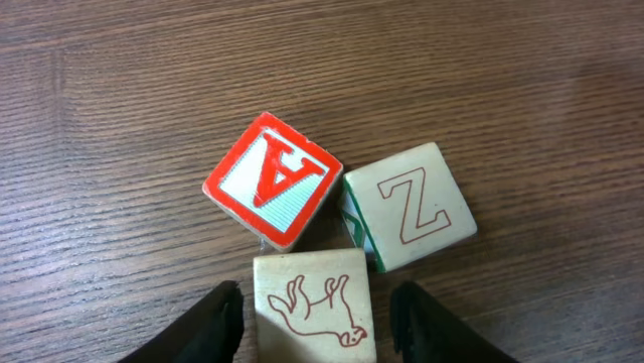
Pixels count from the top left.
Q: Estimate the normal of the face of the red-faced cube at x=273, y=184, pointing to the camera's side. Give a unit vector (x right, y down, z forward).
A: [0.09, -0.25, -0.96]
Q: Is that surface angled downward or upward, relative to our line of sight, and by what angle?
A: 14° upward
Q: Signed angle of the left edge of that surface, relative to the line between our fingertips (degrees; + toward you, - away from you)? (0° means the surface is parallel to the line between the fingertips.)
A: 5
